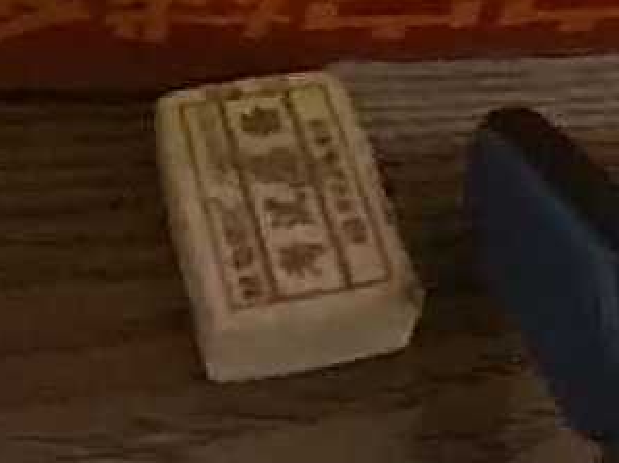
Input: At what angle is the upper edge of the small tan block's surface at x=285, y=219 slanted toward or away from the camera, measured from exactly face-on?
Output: 31 deg away.
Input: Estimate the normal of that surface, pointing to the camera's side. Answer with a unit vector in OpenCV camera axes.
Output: x=0.10, y=-0.51, z=-0.85
